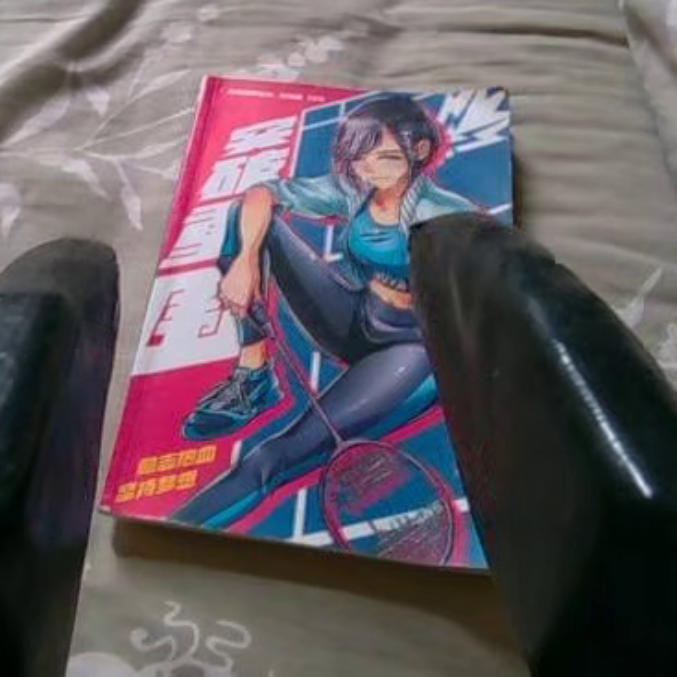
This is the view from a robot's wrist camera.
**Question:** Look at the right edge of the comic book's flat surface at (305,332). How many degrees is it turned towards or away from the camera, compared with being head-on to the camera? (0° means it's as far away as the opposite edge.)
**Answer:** towards the camera by 4°

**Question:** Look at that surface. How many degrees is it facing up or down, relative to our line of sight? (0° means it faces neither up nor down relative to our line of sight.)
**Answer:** up by 24°

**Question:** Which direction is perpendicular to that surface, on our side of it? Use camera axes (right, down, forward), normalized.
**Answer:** (-0.02, -0.41, -0.91)

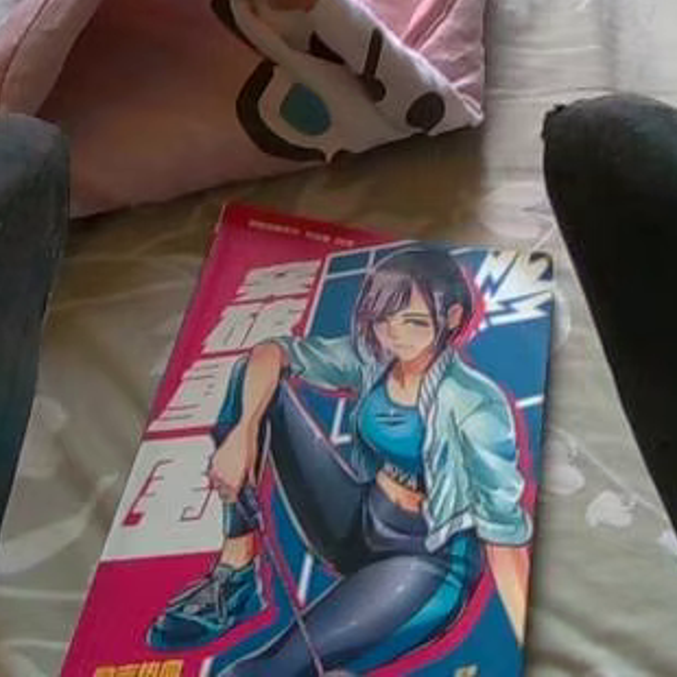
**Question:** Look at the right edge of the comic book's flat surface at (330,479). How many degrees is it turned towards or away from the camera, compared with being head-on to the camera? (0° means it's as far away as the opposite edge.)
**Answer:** towards the camera by 2°

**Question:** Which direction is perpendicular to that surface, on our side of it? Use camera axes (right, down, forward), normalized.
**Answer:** (-0.02, -0.44, -0.90)

